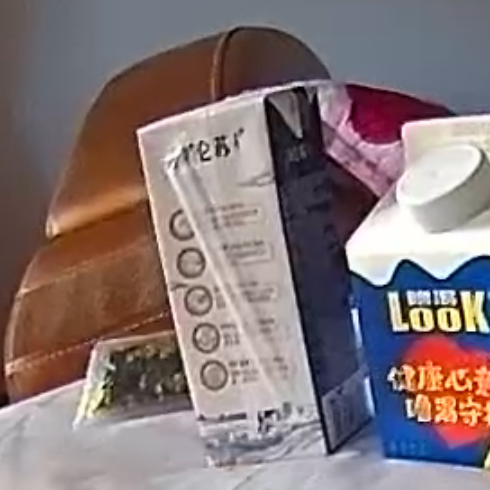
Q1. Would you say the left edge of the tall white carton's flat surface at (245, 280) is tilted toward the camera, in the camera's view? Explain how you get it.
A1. Normal (right, down, forward): (-0.49, 0.20, -0.85)
Result: no

